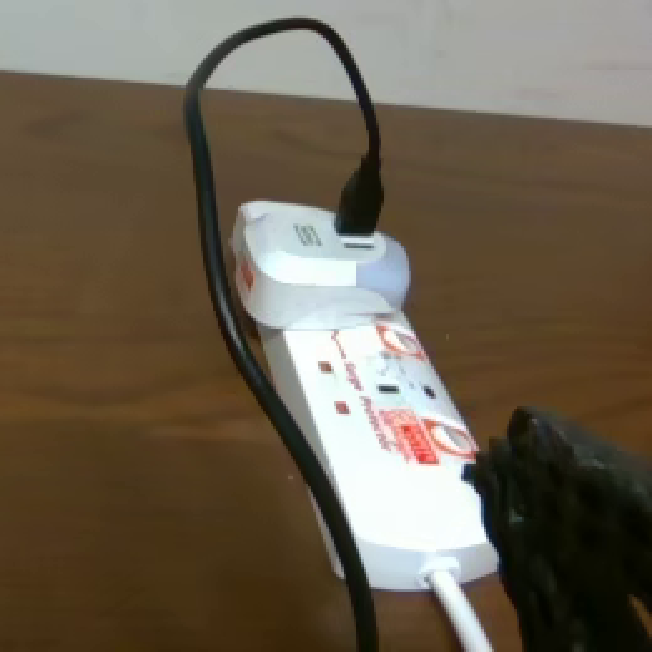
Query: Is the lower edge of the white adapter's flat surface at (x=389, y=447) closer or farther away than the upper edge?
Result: closer
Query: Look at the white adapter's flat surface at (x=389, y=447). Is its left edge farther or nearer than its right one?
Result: nearer
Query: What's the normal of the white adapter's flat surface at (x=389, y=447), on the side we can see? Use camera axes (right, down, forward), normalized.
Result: (0.24, -0.74, -0.62)
